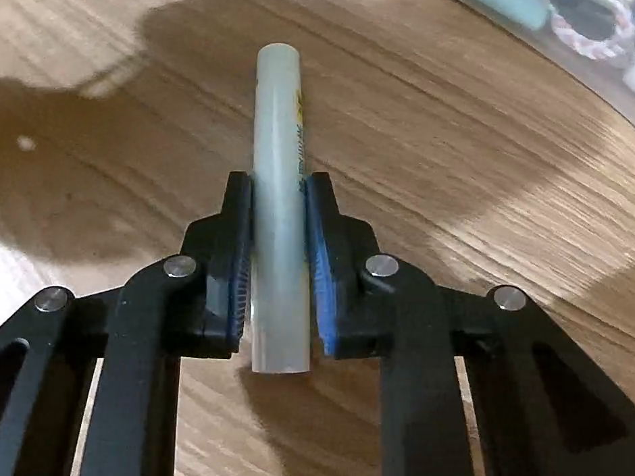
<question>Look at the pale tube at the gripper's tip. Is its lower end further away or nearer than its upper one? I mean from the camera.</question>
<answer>nearer</answer>
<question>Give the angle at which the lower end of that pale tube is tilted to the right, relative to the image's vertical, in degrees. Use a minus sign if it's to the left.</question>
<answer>1</answer>
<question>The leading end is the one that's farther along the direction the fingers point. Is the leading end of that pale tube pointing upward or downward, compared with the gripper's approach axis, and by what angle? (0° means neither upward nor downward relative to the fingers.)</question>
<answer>40 deg upward</answer>
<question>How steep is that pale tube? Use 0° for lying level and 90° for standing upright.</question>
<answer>1 deg</answer>
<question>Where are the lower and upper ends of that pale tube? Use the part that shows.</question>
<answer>(282, 373) and (274, 44)</answer>
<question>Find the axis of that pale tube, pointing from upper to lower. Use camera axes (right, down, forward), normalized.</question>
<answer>[0.06, 0.97, -0.24]</answer>
